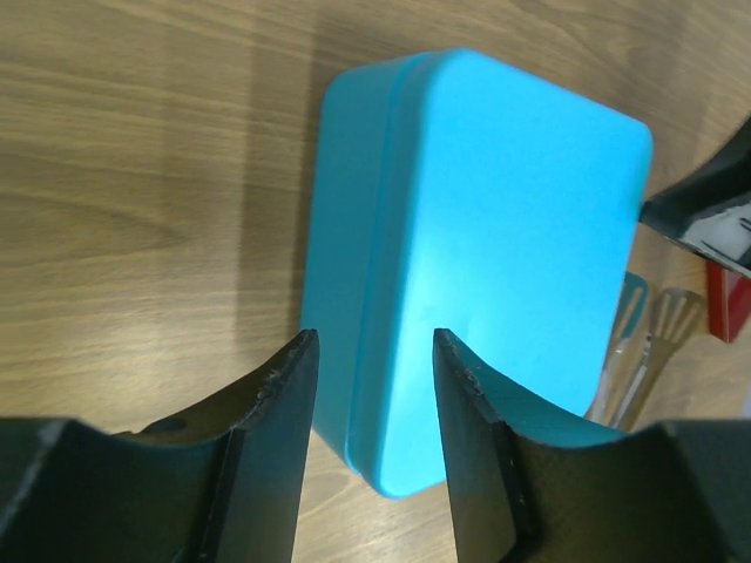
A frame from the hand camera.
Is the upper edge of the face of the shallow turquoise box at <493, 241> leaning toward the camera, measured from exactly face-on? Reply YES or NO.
YES

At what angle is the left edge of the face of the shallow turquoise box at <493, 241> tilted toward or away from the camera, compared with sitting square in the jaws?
37 degrees toward the camera

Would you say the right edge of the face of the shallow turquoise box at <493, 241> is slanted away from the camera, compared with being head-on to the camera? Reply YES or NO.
YES

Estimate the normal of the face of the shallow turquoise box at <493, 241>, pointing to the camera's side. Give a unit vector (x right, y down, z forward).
(0.59, 0.24, -0.77)

